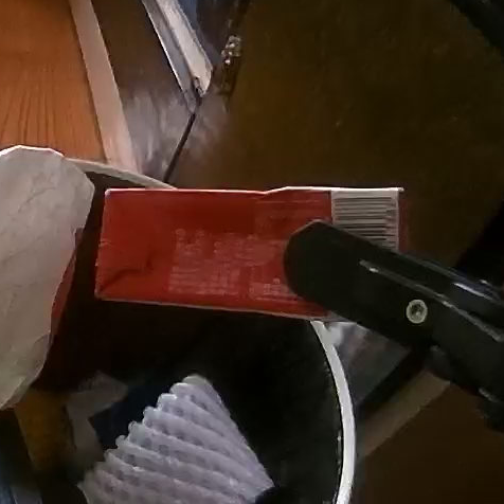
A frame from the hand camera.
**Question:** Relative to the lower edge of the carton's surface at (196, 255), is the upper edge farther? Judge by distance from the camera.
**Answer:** yes

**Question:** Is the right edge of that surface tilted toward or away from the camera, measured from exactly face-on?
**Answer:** toward

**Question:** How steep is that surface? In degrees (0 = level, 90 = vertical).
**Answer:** 50 deg

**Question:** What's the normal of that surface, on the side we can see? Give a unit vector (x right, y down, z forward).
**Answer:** (-0.18, -0.19, -0.97)

